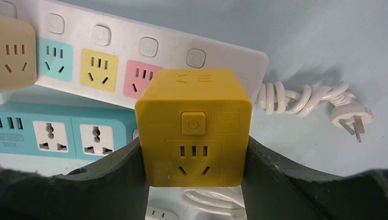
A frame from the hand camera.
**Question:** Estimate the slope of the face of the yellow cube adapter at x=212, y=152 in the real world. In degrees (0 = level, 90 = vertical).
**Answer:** 6 degrees.

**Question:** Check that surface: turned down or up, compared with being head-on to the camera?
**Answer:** Down.

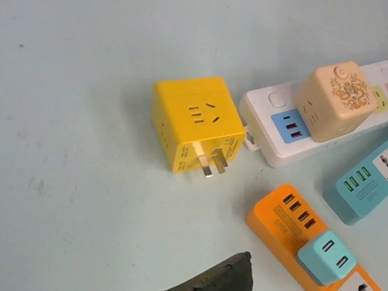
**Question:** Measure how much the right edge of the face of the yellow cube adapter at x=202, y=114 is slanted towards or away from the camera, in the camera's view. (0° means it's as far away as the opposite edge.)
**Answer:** Away from the camera by 10 degrees.

